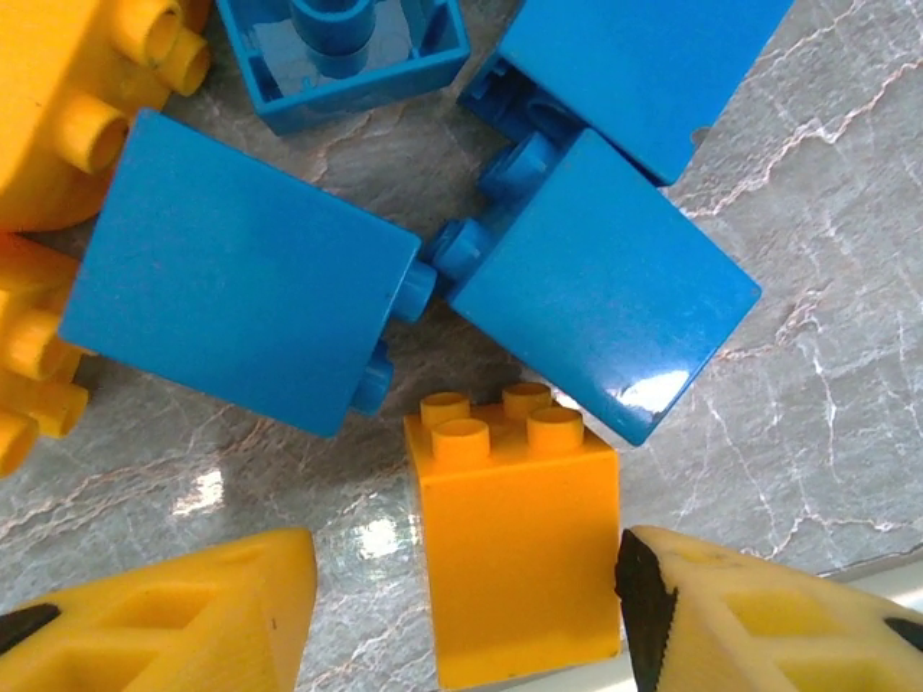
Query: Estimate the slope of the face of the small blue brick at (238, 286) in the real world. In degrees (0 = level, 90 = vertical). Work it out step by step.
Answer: Normal (right, down, forward): (0.17, 0.21, -0.96)
Up: (0.17, 0.19, -0.97)
Result: 1 degree
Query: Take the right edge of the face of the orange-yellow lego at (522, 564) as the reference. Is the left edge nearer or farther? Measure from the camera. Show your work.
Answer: Normal (right, down, forward): (0.14, 0.18, -0.97)
Result: nearer
